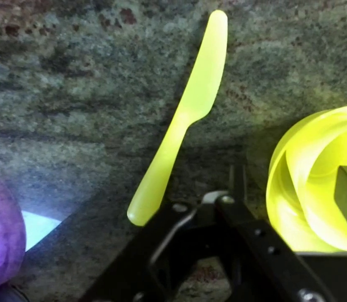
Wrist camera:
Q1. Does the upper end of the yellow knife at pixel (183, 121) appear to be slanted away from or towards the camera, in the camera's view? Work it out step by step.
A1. Ends: upper (232, 16); lower (135, 224)
Axis, lower to upper (right, down, forward): (0.40, -0.86, -0.30)
Result: Towards.

